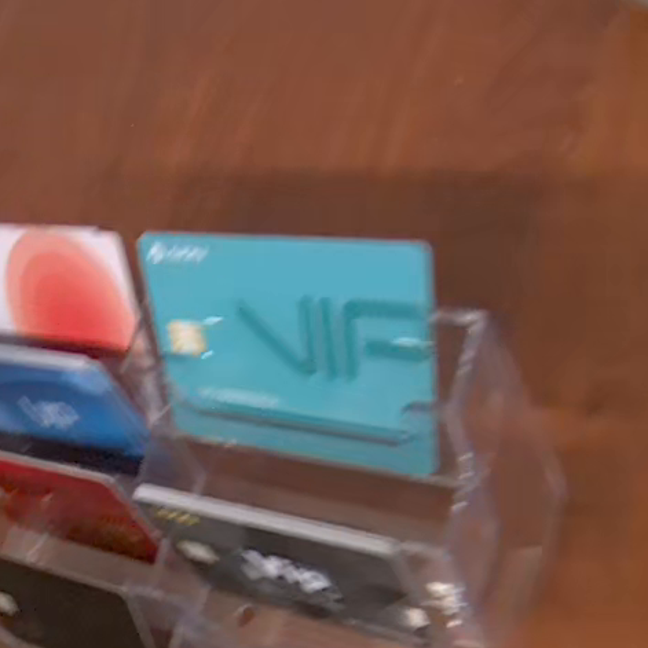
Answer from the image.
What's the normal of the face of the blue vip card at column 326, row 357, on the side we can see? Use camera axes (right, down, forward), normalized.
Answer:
[-0.51, 0.35, -0.79]
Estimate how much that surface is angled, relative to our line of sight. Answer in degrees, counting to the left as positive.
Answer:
33
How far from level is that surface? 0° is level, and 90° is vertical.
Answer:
51°
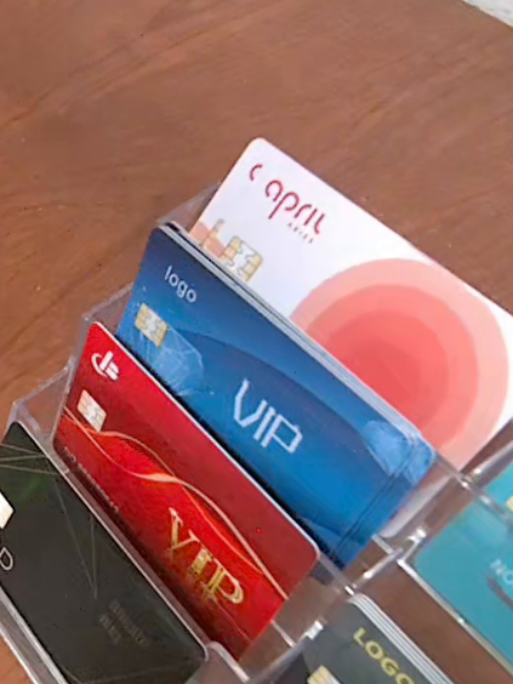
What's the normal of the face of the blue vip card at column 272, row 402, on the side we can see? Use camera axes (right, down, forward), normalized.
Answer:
[-0.60, 0.26, -0.76]
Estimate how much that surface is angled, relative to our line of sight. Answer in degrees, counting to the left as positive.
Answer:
38
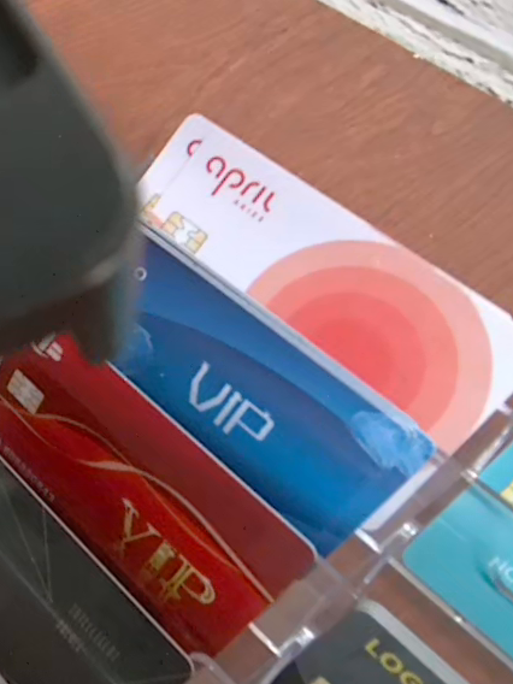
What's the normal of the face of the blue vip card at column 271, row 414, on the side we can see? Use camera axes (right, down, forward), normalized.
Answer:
[-0.40, 0.32, -0.86]
